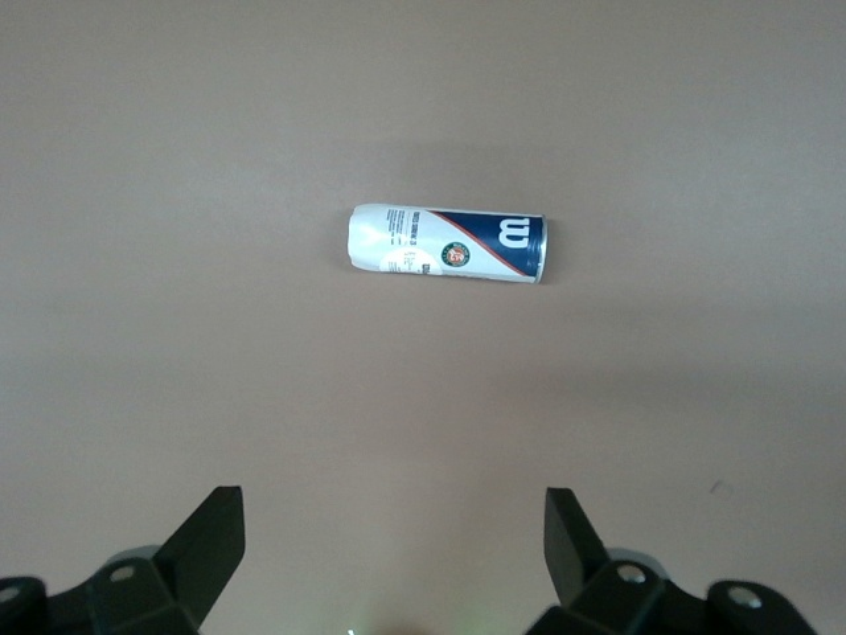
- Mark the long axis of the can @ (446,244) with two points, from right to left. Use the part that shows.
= (545,251) and (348,237)
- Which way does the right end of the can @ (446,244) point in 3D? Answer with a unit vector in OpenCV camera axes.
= [0.99, 0.09, -0.12]
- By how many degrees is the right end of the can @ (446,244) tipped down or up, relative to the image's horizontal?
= down by 4 degrees
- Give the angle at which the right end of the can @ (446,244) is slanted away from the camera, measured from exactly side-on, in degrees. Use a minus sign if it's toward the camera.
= -5
